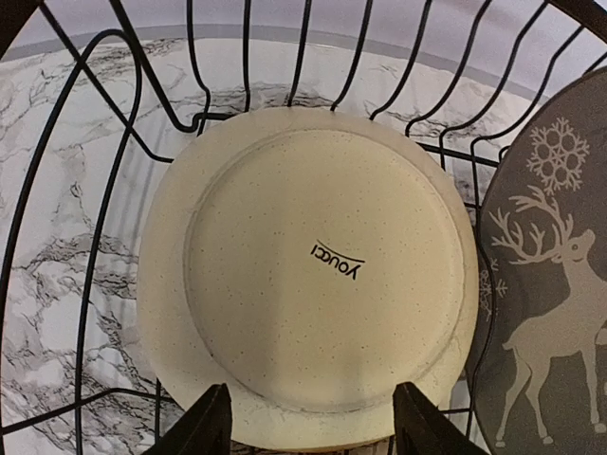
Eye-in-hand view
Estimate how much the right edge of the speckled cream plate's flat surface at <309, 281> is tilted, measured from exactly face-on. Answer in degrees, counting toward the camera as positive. -6
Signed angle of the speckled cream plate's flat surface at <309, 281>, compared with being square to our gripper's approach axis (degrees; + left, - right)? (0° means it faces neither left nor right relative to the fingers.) -9
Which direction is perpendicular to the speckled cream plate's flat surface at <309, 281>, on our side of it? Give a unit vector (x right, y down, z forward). x=0.08, y=-0.26, z=-0.96
